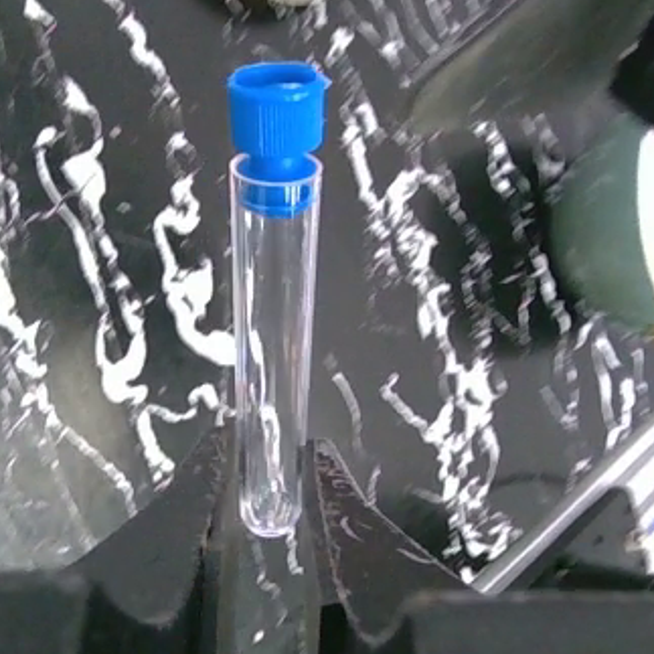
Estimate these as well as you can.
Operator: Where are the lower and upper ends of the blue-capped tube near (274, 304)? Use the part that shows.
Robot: (269, 537) and (278, 63)
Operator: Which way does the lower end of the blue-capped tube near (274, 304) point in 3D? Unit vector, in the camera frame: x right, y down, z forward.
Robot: (-0.06, 0.81, 0.59)
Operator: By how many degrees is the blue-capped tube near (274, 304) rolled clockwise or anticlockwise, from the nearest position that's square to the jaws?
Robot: clockwise by 1 degree
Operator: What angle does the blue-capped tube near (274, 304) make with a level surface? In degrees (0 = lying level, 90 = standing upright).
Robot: 33 degrees
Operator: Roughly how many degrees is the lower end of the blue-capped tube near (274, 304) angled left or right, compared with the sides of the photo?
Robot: left by 1 degree
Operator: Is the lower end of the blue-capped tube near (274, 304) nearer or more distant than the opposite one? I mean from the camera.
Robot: more distant
